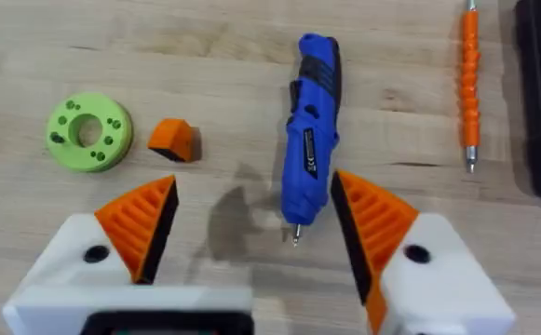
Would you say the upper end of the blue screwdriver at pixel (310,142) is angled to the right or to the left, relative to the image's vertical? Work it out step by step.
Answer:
Ends: upper (326,34); lower (295,246)
Result: Right.
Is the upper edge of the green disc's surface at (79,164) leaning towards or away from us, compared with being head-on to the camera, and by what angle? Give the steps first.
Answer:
Normal (right, down, forward): x=0.04, y=-0.13, z=-0.99
Result: Away by 9 deg.
